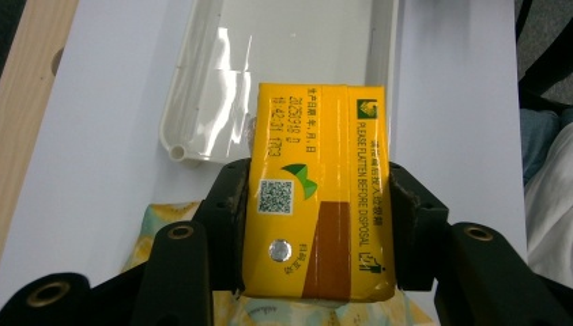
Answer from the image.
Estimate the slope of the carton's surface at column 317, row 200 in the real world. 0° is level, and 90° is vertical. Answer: 8°.
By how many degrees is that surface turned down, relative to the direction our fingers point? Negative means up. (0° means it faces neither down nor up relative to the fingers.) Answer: -38
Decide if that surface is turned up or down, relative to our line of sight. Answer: Up.
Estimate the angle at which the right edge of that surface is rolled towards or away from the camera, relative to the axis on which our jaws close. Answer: Towards by 1°.
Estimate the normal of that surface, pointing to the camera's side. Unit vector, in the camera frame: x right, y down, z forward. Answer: (-0.02, -0.34, -0.94)
